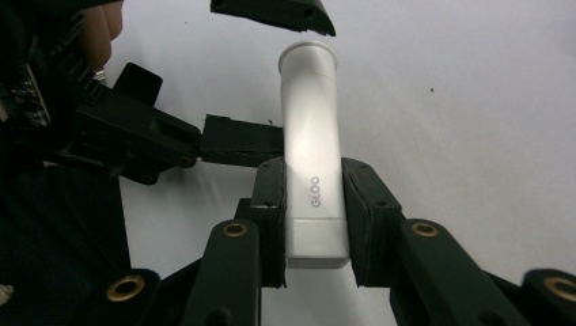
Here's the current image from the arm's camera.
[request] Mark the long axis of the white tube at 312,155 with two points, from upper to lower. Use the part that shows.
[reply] 305,41 and 319,268
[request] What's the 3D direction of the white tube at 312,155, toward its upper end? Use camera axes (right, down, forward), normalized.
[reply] x=-0.02, y=-0.91, z=0.42
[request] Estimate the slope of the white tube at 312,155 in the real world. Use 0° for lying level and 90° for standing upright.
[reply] 4°.
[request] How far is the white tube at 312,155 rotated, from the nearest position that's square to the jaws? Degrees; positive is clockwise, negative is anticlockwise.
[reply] -2
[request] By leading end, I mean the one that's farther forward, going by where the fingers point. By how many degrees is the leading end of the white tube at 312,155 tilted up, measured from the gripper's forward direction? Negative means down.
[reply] 47
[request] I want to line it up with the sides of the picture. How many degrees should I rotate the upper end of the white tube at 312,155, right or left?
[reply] Turn it 3° right.
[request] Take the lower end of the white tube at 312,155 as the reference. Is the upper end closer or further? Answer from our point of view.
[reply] Further.
